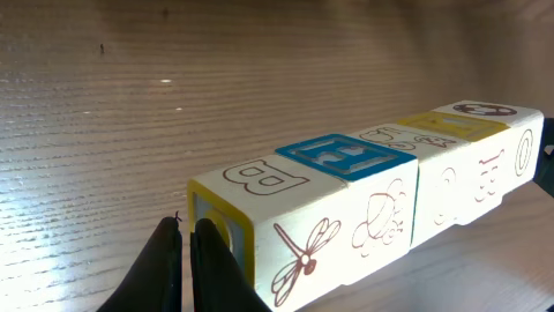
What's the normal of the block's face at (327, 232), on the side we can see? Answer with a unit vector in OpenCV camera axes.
[0.68, 0.26, -0.68]
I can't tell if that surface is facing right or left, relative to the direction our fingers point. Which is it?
Right
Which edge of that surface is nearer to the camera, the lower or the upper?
Upper
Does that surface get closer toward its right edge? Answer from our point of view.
No
